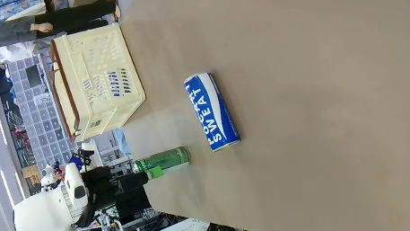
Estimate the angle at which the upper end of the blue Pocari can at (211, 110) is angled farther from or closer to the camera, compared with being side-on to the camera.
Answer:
Farther by 10 degrees.
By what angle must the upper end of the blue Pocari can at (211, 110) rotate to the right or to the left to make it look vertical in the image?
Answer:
Turn it right by 24 degrees.
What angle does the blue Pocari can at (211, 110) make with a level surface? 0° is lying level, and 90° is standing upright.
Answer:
0 degrees.
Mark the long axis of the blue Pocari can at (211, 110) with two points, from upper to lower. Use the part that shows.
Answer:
(195, 74) and (227, 146)
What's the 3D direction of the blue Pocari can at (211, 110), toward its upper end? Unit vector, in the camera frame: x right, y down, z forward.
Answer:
x=-0.39, y=-0.90, z=0.17
